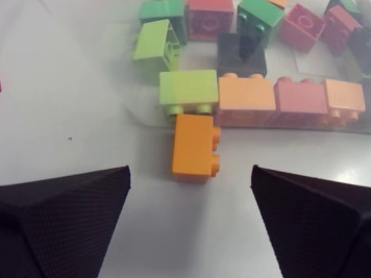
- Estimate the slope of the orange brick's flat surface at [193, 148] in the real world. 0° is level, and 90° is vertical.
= 4°
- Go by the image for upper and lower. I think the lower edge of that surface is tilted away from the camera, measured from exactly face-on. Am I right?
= no
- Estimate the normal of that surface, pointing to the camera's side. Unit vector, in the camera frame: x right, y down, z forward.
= (-0.02, -0.25, -0.97)
